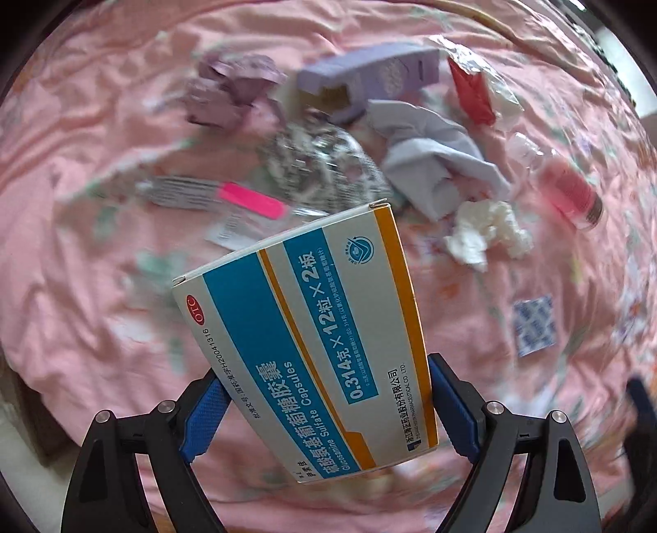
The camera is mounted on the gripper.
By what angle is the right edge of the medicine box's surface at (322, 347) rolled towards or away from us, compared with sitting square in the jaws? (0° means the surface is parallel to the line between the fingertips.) 0 degrees
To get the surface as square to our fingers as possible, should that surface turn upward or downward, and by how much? turn it 1 degree down
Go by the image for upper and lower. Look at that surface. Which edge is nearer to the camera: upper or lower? upper
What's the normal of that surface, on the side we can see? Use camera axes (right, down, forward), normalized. x=0.01, y=0.19, z=-0.98
